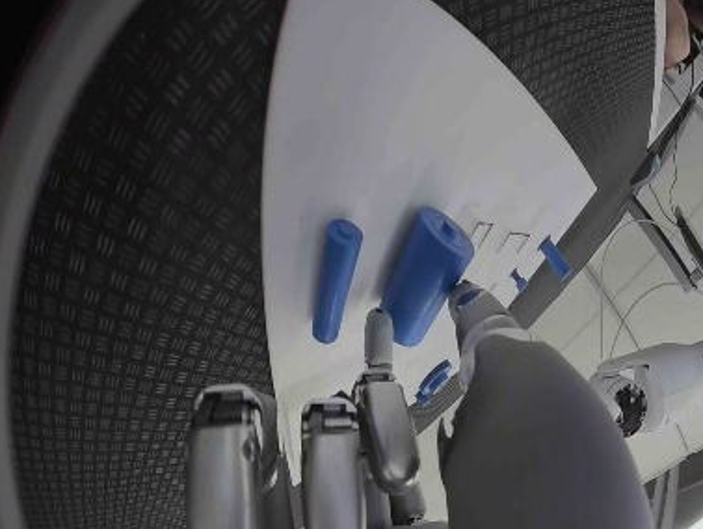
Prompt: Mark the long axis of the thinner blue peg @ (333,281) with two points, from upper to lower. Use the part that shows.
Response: (347,220) and (322,343)

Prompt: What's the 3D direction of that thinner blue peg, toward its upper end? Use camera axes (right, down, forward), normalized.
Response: (0.24, -0.78, -0.57)

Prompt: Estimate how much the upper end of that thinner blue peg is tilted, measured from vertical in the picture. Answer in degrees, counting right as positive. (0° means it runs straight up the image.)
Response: 11

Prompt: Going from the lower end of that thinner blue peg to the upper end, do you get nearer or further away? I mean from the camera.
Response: nearer

